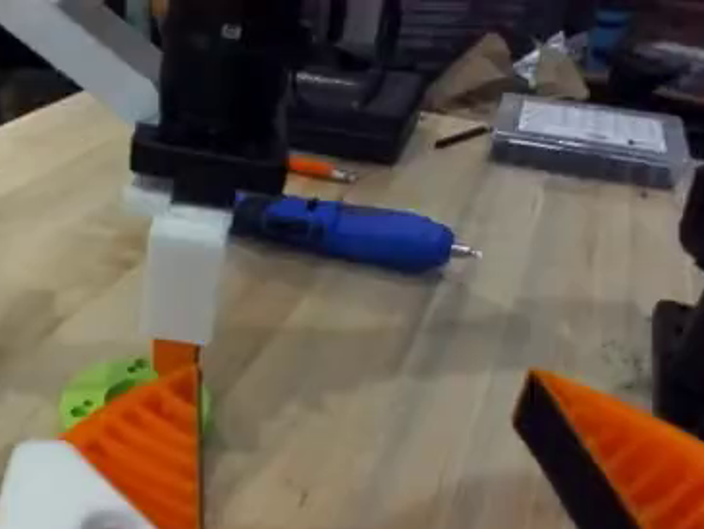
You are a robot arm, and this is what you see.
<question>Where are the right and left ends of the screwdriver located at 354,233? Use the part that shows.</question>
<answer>480,256 and 234,211</answer>
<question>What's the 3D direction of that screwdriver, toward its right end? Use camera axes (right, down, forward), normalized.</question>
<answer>[0.97, 0.21, -0.15]</answer>
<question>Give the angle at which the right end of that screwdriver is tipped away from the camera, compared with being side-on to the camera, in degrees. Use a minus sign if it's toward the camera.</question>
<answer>-9</answer>
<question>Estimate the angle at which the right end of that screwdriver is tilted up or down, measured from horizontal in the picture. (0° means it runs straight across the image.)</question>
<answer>10° down</answer>
